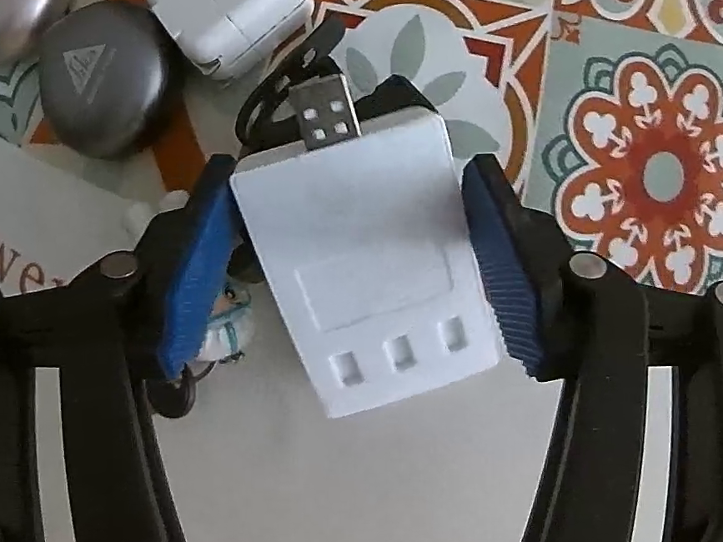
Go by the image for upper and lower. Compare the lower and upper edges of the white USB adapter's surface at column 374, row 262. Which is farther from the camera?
lower
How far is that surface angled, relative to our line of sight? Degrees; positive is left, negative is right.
-6
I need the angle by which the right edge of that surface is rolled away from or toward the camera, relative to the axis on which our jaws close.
3 deg away
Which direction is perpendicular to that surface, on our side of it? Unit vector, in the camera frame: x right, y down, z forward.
[0.07, 0.44, -0.90]
